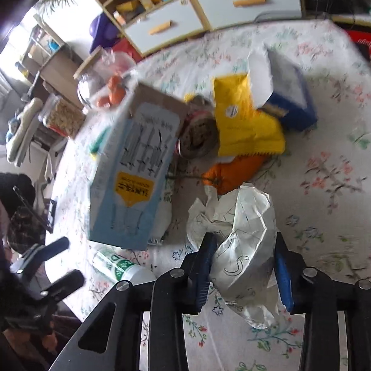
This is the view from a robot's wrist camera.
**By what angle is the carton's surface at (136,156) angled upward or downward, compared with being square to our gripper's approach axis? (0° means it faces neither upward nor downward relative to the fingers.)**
2° down

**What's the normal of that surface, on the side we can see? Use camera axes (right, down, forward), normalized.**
x=0.30, y=0.21, z=-0.93

